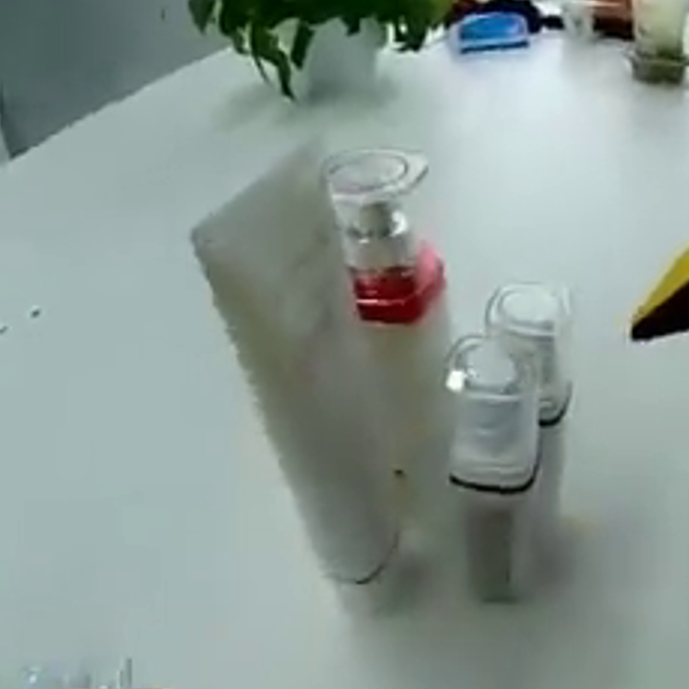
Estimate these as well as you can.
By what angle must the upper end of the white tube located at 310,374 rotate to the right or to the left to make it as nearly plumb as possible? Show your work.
Ends: upper 249,168; lower 379,578
Axis, lower to upper (right, down, forward): [-0.21, -0.79, -0.57]
Up: [-0.16, -0.78, -0.60]
Result: turn it 2° right
